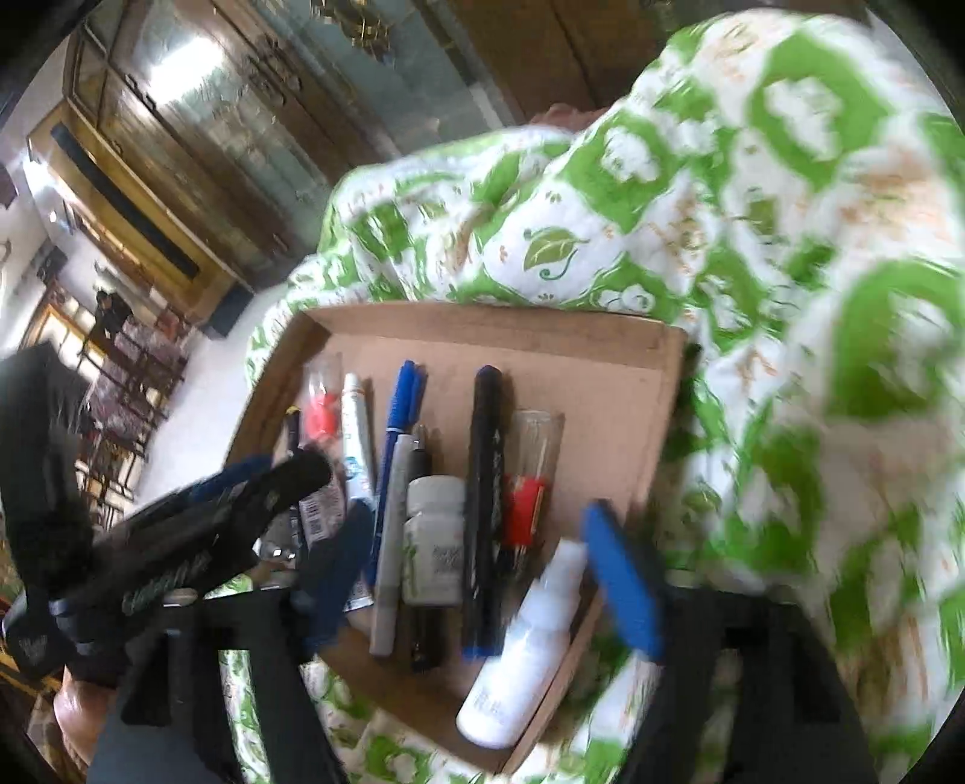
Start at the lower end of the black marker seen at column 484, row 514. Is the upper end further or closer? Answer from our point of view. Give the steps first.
Ends: upper column 488, row 365; lower column 480, row 660
Axis, lower to upper (right, down, forward): [0.03, -0.82, 0.57]
Result: Further

